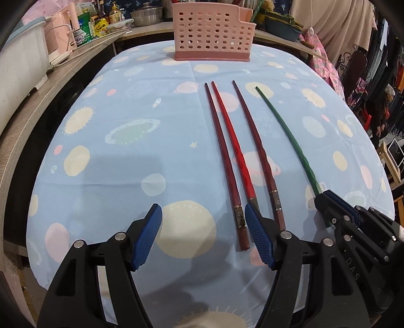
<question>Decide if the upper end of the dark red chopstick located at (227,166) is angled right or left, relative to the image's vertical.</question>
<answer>left</answer>
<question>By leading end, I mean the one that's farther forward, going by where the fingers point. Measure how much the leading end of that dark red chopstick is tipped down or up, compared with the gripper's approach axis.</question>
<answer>44 deg up</answer>
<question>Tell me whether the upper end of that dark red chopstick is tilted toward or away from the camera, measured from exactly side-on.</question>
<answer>away from the camera</answer>
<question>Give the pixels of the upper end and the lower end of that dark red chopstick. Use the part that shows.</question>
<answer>(205,83) and (245,250)</answer>
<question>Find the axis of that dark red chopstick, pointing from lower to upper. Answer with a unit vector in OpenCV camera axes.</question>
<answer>[-0.13, -0.85, 0.51]</answer>
